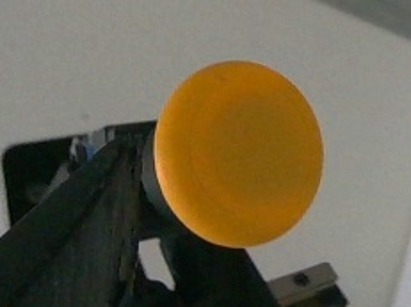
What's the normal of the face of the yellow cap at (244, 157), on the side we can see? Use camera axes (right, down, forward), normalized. (0.44, -0.09, -0.89)
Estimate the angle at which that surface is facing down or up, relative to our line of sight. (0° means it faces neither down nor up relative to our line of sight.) up by 6 degrees
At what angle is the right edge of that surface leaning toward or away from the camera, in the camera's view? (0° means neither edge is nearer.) away from the camera by 29 degrees
